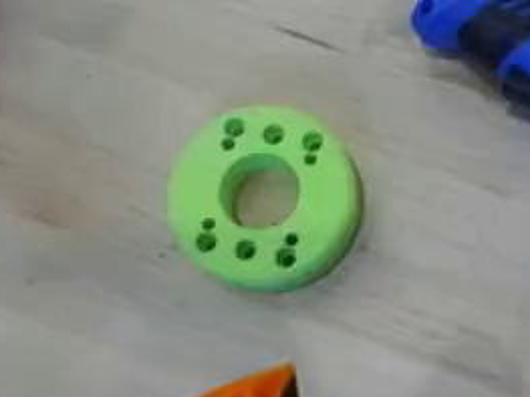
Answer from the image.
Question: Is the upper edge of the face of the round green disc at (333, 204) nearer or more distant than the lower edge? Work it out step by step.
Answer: Normal (right, down, forward): x=-0.26, y=-0.33, z=-0.91
Result: More distant.

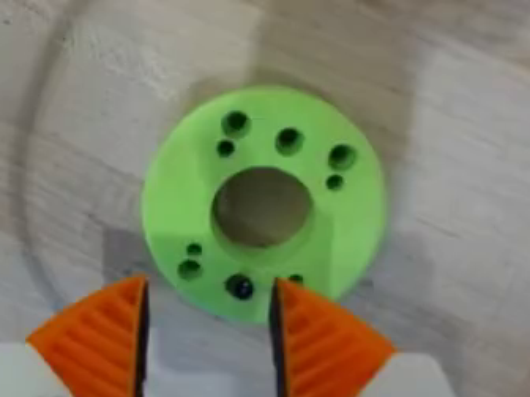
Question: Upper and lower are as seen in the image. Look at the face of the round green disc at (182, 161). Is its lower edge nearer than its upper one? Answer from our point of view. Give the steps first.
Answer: Normal (right, down, forward): x=0.03, y=0.27, z=-0.96
Result: No.

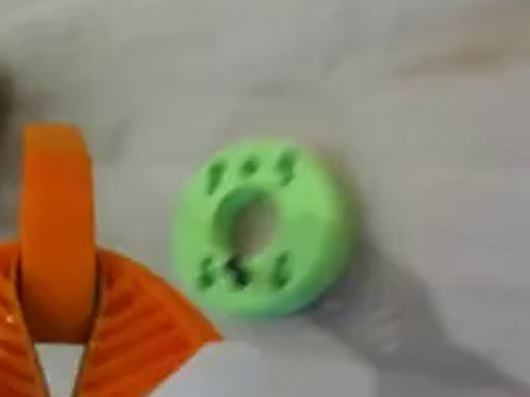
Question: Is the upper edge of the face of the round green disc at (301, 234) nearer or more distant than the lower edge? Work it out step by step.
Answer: Normal (right, down, forward): x=-0.48, y=-0.32, z=-0.82
Result: More distant.

